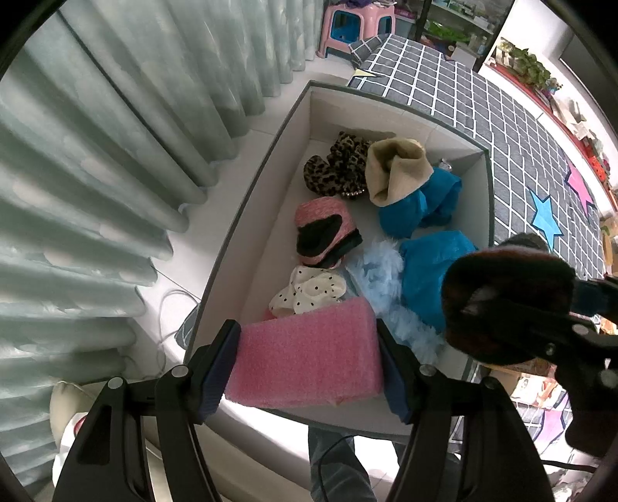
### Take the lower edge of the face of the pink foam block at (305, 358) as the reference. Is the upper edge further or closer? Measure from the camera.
Further.

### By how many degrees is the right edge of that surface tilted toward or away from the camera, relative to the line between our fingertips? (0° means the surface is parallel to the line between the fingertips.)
Toward by 23°.

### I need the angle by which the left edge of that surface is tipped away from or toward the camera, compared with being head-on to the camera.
Away by 22°.

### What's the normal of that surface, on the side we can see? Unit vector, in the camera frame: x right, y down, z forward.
(-0.35, -0.66, -0.66)

